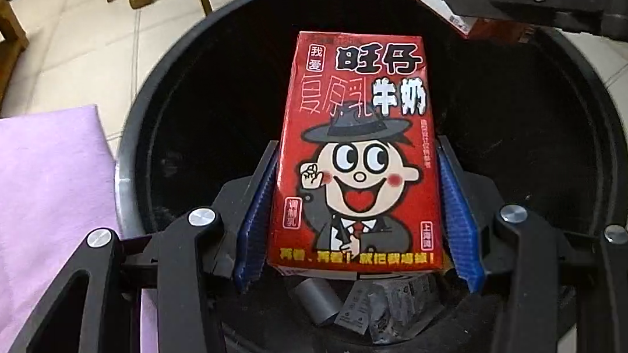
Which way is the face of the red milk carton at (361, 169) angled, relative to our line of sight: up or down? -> up
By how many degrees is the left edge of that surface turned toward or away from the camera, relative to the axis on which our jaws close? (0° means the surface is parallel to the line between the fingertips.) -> 0 degrees
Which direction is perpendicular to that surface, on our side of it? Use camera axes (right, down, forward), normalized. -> [-0.09, -0.39, -0.92]
